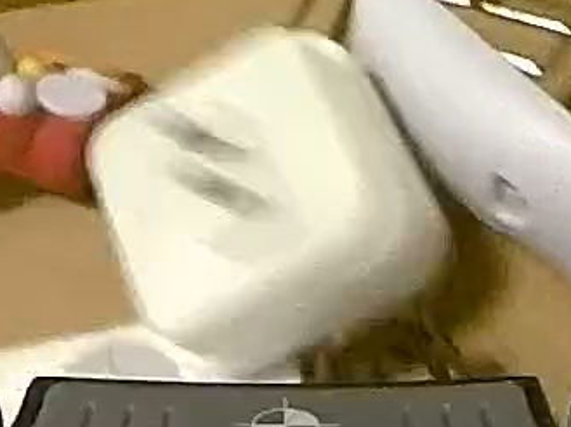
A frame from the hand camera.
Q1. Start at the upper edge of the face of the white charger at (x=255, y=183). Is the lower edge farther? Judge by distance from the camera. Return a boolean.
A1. false

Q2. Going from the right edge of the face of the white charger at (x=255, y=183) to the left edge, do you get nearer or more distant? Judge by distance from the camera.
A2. more distant

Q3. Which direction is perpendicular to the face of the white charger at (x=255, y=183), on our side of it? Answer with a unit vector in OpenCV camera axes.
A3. x=-0.31, y=-0.39, z=-0.87

